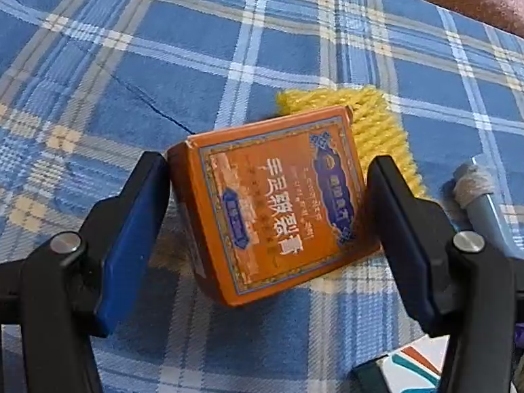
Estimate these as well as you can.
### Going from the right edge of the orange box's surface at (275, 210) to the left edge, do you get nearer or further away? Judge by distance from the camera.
Nearer.

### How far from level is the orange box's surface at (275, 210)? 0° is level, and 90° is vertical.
26°.

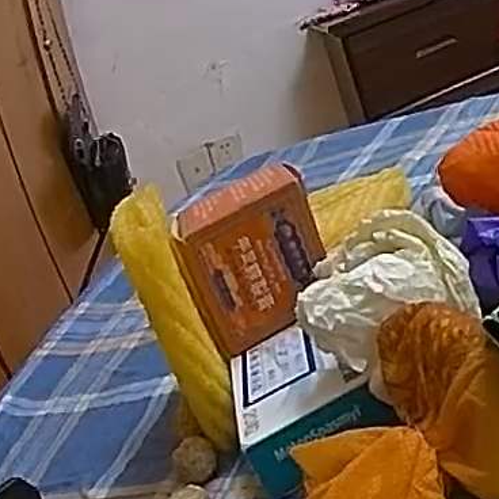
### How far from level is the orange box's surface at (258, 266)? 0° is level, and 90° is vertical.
86°.

